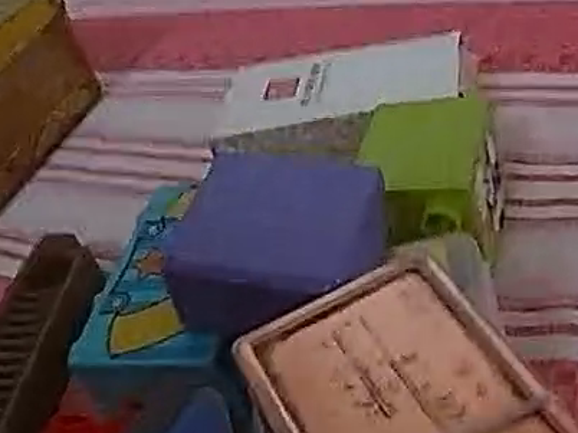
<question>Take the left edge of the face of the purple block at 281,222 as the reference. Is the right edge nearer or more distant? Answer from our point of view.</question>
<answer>Nearer</answer>
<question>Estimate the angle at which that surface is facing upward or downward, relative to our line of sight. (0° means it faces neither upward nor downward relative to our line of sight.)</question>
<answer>49 deg up</answer>
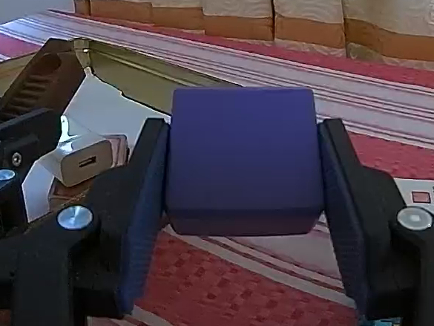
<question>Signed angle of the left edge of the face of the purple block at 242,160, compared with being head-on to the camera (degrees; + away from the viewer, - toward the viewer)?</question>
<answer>2</answer>
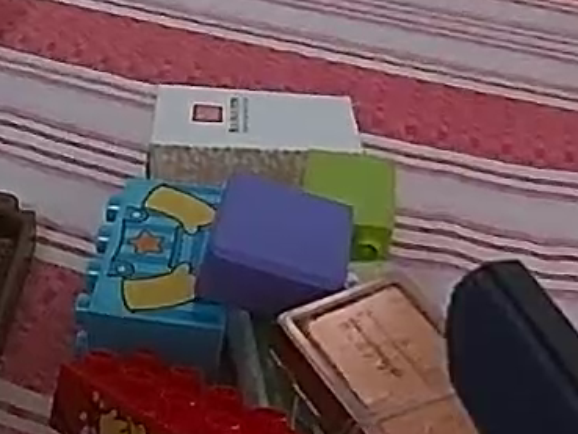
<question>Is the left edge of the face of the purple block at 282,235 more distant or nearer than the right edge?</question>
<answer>Nearer</answer>
